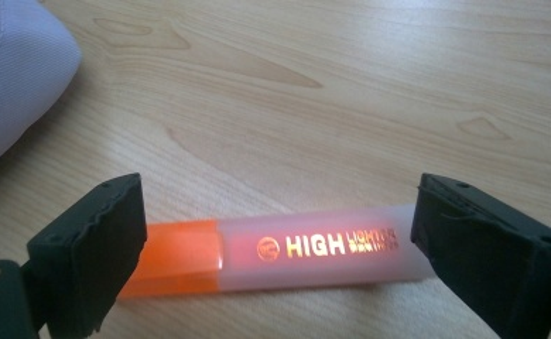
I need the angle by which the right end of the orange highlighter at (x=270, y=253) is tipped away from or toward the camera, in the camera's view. Away by 1 degree
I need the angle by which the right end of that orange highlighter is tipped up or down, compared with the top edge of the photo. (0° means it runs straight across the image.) Up by 4 degrees
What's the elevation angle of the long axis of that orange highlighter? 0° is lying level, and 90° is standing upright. 2 degrees
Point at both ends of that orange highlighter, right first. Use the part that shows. (x=427, y=242) and (x=120, y=263)
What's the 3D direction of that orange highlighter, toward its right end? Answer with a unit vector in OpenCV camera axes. [1.00, -0.07, 0.05]
